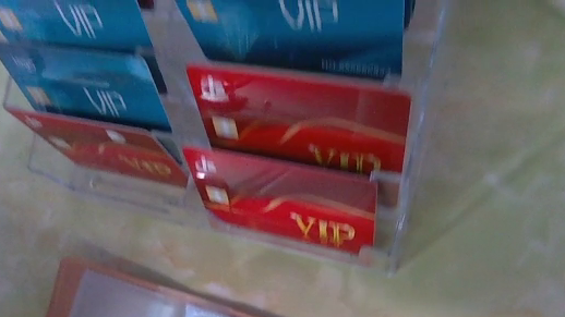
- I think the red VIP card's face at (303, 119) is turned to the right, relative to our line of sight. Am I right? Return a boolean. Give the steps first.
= Normal (right, down, forward): (-0.38, 0.61, -0.69)
Result: false
